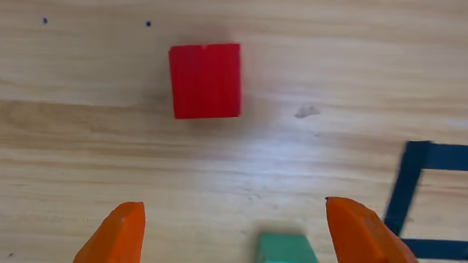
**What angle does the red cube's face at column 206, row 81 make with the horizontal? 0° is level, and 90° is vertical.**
1 deg

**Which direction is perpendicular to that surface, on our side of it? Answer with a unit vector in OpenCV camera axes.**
(0.04, 0.23, -0.97)

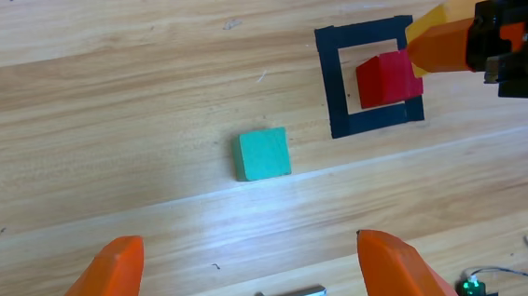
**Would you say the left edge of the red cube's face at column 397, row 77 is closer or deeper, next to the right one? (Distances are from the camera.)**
closer

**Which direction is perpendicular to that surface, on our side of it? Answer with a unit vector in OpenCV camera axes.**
(0.26, -0.03, -0.97)

